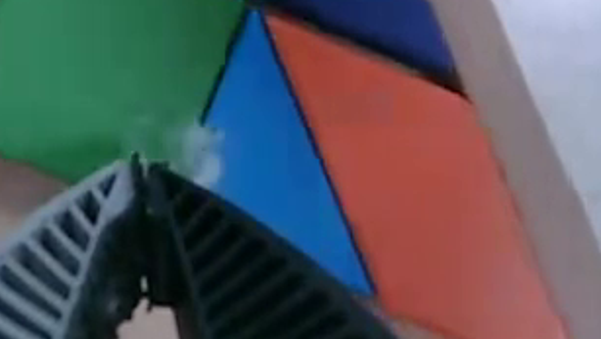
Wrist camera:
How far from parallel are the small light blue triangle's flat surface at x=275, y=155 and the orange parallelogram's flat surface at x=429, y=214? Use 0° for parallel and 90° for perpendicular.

1°

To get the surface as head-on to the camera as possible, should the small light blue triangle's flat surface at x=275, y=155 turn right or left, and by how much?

turn it left by 9°

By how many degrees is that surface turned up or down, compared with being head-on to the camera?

down by 3°

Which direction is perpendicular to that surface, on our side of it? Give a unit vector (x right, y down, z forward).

x=0.19, y=0.07, z=-0.98

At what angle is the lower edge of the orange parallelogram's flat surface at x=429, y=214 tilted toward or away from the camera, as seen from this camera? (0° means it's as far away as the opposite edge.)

away from the camera by 7°

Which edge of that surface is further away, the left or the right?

the right edge

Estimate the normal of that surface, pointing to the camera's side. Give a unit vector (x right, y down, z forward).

x=0.20, y=0.07, z=-0.98

